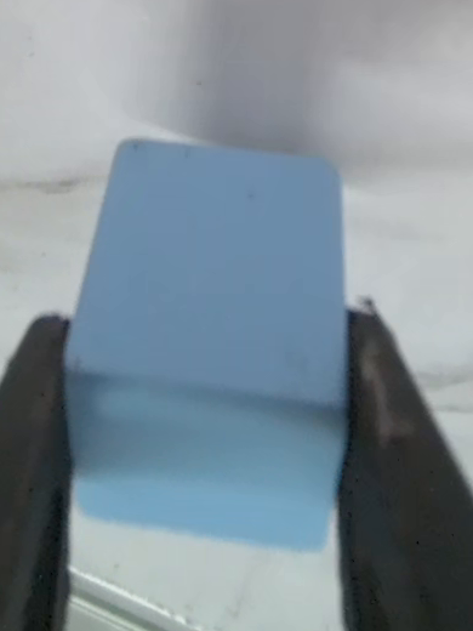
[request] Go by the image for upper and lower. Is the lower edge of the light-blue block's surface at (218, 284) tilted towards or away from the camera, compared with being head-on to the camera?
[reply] towards
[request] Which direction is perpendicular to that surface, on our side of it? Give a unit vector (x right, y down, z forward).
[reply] x=0.06, y=-0.57, z=-0.82
